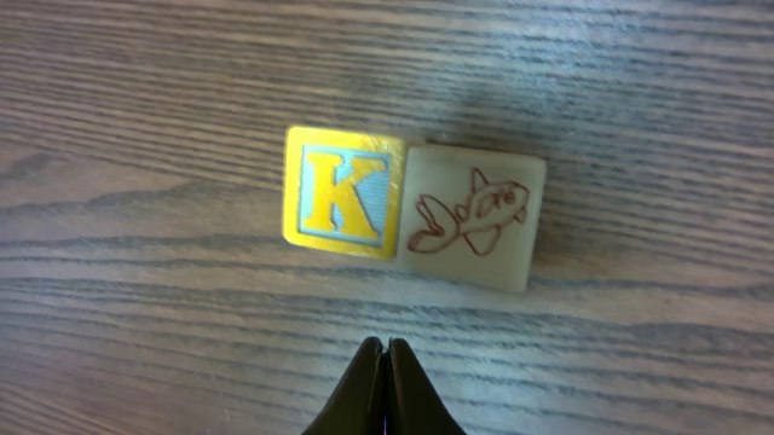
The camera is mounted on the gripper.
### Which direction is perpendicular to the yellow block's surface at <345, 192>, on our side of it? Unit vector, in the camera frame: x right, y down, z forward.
(-0.27, 0.19, -0.94)

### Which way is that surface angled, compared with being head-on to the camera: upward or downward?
down

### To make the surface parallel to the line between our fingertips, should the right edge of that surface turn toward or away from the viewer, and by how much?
turn it away from the viewer by 16°

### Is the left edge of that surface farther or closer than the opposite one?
farther

